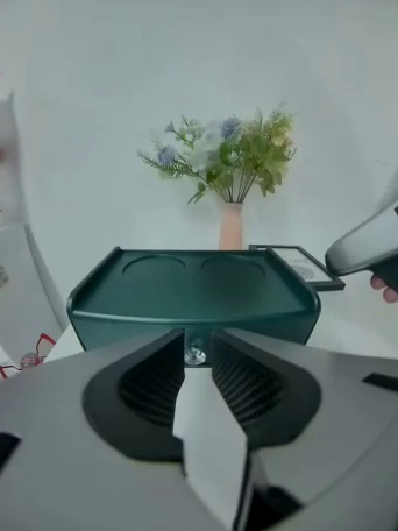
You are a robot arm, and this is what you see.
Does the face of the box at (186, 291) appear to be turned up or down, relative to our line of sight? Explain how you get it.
Normal (right, down, forward): [0.03, -0.87, -0.49]
Result: up

